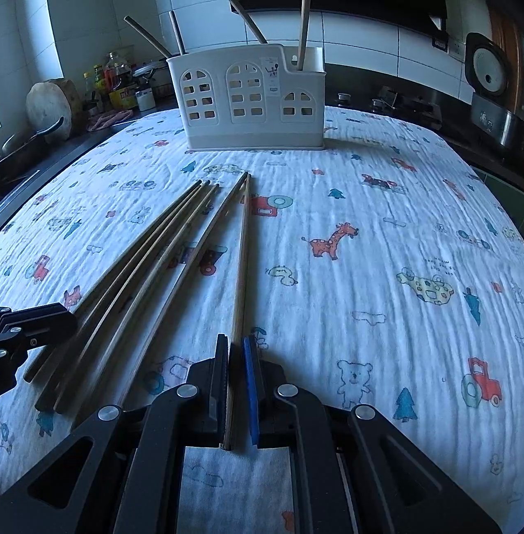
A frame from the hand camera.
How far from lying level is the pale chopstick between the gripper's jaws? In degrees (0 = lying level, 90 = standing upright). 0 degrees
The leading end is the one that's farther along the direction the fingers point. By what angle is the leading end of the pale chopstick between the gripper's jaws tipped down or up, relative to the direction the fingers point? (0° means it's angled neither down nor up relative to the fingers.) 36 degrees up
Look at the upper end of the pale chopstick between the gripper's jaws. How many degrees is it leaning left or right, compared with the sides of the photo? 5 degrees right
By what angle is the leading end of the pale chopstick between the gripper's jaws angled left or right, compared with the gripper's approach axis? 6 degrees right
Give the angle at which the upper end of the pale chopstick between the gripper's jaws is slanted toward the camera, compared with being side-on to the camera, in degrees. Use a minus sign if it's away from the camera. -44
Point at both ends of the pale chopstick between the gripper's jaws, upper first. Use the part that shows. <248, 175> and <226, 450>
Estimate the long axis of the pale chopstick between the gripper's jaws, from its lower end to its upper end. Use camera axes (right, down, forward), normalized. (0.01, -0.74, 0.67)
